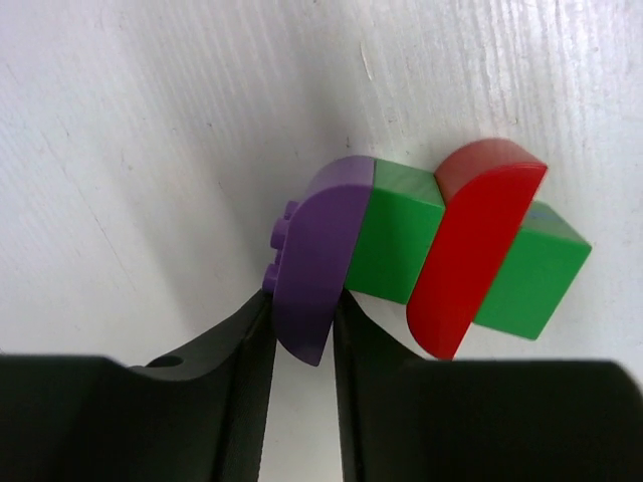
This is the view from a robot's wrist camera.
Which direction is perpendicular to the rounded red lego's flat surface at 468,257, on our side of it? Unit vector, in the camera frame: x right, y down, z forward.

[-0.15, 0.44, -0.89]

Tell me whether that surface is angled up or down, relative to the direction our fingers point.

Up.

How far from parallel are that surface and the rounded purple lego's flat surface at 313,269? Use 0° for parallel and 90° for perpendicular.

4 degrees.

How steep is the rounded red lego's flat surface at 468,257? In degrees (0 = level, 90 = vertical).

1 degree.

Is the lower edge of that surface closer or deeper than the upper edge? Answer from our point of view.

Deeper.

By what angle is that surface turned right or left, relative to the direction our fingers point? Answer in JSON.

{"direction": "left", "degrees": 9}

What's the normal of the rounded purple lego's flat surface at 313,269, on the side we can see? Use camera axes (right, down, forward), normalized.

[-0.11, 0.48, -0.87]

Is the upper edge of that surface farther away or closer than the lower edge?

Closer.

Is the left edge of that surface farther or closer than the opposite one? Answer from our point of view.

Farther.

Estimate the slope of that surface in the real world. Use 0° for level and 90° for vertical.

5 degrees.

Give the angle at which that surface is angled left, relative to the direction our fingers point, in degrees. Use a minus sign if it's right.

6

